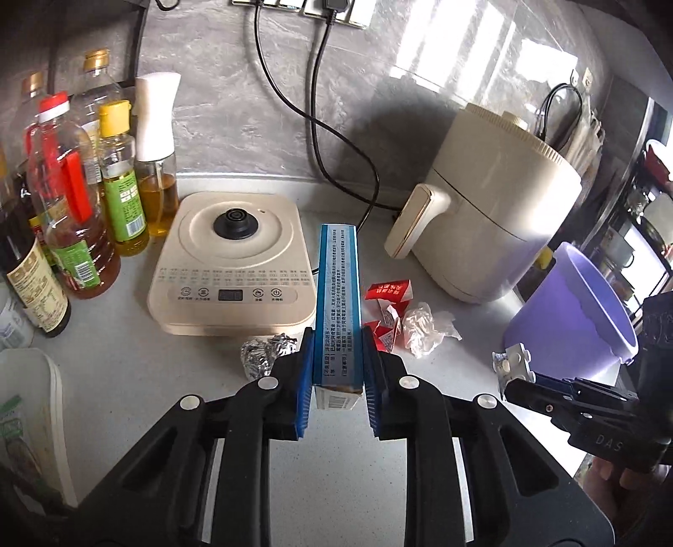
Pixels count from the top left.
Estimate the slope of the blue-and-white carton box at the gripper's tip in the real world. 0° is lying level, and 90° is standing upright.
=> 5 deg.
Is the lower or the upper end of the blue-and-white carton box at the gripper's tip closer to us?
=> The lower end.
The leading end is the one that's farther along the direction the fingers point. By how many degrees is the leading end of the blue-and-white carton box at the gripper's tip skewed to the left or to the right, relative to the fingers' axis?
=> 0 deg.
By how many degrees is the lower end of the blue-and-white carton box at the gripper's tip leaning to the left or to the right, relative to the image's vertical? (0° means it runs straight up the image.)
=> To the right by 1 deg.
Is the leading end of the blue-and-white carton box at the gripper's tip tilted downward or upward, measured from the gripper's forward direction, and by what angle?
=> Upward by 34 deg.
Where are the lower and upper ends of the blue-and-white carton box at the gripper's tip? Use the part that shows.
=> (339, 409) and (337, 223)
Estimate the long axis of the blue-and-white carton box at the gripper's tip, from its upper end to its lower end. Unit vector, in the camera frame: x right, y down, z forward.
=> (0.01, 0.77, -0.64)
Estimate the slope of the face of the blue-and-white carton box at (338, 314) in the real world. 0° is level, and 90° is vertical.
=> 17 deg.
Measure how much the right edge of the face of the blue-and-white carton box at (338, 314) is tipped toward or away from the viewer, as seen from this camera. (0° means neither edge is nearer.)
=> 0 deg.
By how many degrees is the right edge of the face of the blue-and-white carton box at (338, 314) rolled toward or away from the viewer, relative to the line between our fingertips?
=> Toward the viewer by 2 deg.
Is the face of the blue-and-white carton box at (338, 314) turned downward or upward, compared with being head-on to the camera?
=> Upward.
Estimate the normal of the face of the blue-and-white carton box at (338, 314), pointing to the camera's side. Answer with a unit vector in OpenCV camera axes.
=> (-0.01, -0.64, -0.77)
